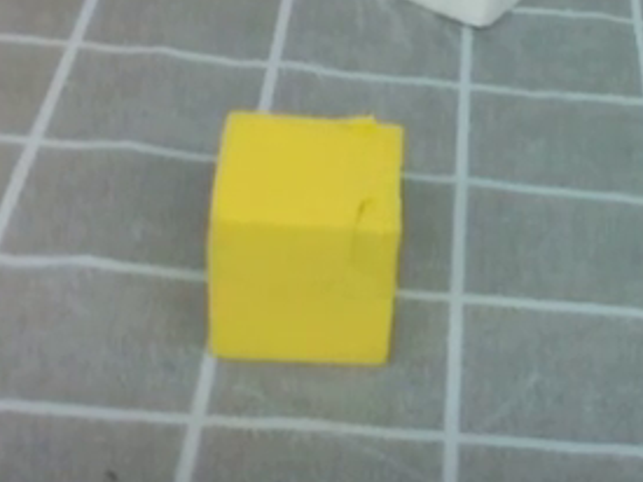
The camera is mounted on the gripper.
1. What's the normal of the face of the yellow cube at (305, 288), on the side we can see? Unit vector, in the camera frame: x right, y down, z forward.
x=-0.04, y=0.64, z=-0.77
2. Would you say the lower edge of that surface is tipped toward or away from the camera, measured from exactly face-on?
Away from the camera.
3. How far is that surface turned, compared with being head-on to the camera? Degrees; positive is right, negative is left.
-4
